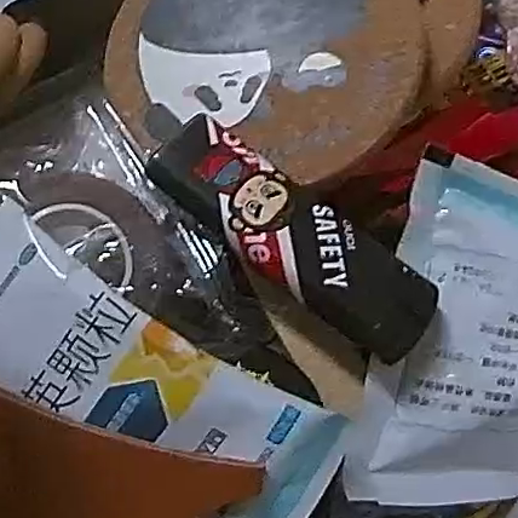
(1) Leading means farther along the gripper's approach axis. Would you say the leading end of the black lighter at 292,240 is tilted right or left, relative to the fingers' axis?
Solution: Left
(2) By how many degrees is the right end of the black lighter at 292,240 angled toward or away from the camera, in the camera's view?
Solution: 4° toward
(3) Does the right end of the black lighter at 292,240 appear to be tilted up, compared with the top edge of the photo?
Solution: No
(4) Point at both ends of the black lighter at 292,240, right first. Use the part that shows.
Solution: 420,337 and 168,137
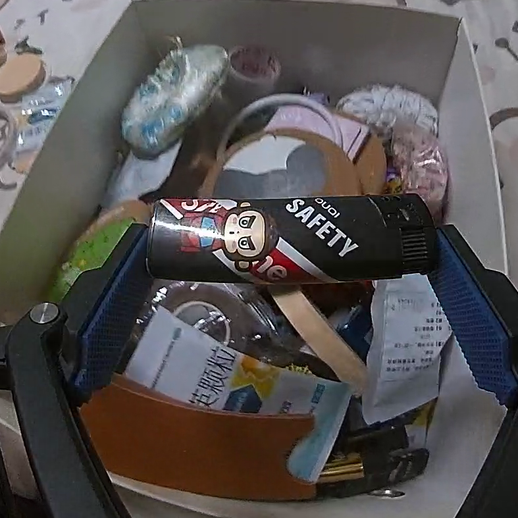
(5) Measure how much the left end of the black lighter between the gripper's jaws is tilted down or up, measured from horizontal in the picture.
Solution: 3° down
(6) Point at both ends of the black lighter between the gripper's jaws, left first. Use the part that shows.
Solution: 147,244 and 436,229
